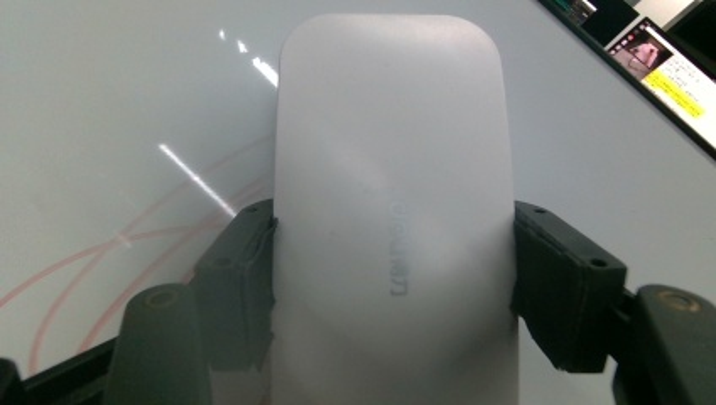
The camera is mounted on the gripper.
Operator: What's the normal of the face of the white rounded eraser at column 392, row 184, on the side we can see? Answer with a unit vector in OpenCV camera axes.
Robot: (0.03, -0.16, -0.99)
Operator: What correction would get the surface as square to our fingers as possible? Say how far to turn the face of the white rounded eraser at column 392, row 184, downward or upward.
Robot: turn it down by 27 deg
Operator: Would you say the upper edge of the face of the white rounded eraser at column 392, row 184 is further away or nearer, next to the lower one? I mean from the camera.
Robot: further away
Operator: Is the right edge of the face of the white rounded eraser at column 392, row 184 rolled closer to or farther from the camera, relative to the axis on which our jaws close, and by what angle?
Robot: farther by 1 deg
